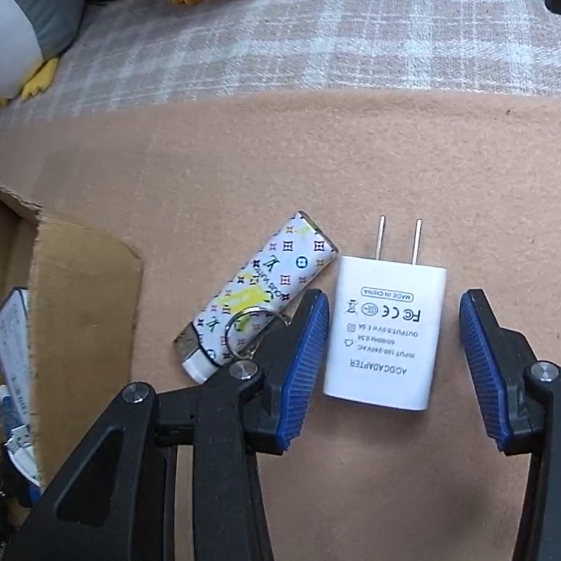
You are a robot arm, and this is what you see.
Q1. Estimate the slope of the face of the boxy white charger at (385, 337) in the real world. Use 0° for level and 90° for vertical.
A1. 2 degrees.

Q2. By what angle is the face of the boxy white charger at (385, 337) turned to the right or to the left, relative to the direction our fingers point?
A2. Left by 6 degrees.

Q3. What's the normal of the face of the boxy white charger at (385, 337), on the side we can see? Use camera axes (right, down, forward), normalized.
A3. [-0.37, -0.07, -0.93]

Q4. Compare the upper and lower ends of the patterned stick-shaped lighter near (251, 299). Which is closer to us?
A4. Upper.

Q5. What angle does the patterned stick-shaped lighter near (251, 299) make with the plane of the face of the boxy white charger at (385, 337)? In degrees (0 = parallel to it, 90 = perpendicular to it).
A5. 0 degrees.

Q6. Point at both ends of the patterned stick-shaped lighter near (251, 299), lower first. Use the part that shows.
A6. (184, 369) and (320, 229)

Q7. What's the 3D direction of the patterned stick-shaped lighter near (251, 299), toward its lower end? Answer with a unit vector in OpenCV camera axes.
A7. [-0.69, 0.69, 0.23]

